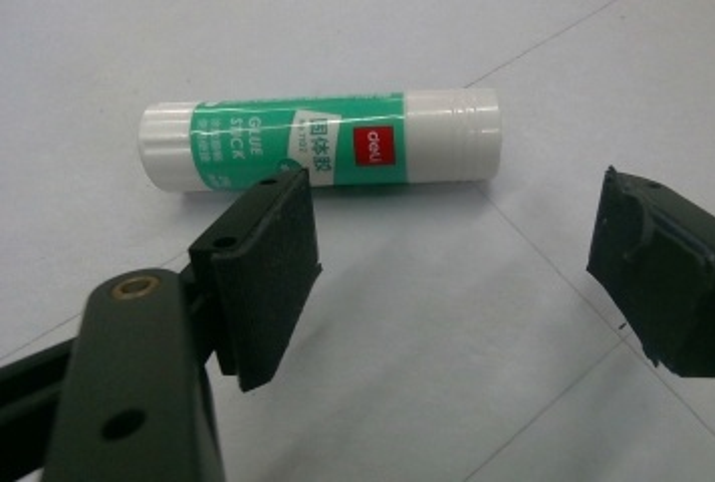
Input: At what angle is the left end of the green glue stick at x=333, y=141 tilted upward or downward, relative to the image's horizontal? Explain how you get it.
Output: Ends: left x=138, y=141; right x=500, y=140
Result: 0 degrees.
